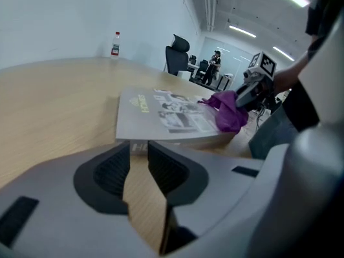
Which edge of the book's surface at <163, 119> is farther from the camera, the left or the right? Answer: Right
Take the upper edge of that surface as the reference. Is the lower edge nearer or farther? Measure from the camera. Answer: Nearer
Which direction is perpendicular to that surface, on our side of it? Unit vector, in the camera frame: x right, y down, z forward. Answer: [0.40, -0.67, -0.63]
